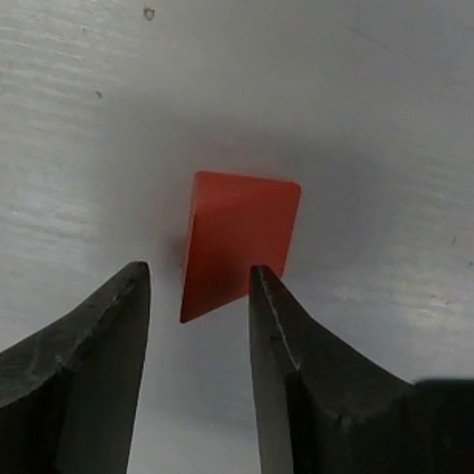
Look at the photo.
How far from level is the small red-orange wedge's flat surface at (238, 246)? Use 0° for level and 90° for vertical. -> 29°
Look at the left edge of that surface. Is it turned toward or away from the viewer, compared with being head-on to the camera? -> toward
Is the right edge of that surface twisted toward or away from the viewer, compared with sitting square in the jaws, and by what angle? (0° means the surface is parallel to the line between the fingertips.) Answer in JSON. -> {"direction": "away", "degrees": 31}
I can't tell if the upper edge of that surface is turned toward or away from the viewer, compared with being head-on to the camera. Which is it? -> toward
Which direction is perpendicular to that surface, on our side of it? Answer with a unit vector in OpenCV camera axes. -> x=0.54, y=0.33, z=-0.78
